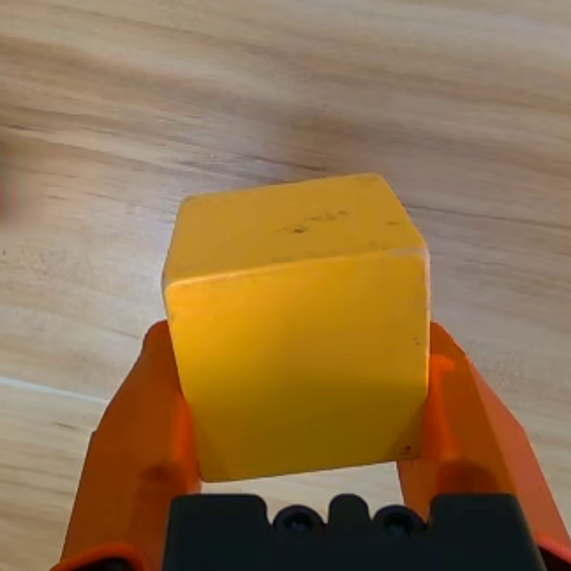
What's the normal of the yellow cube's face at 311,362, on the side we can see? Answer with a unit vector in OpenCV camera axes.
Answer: [0.04, 0.43, -0.90]
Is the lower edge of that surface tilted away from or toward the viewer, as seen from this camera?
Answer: Away from the viewer.
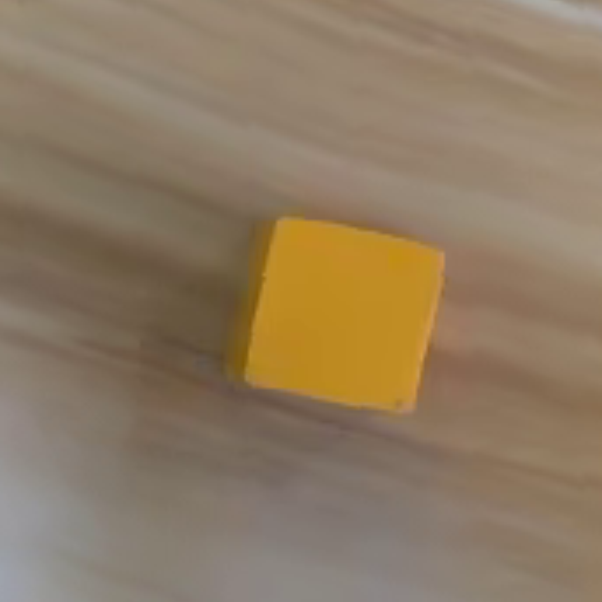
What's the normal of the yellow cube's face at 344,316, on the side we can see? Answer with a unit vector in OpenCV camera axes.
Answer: [0.15, -0.04, -0.99]
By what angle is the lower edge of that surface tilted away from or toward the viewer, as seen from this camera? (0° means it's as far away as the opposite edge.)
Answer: Toward the viewer by 1 degree.
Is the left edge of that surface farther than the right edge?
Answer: Nope.
